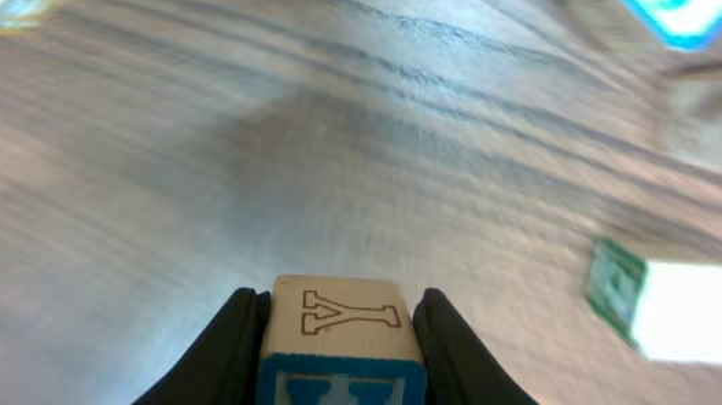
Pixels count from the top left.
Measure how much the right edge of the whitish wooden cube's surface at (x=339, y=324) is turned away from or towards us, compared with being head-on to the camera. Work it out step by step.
Normal (right, down, forward): x=0.07, y=-0.95, z=-0.31
Result: Away from us by 6°.
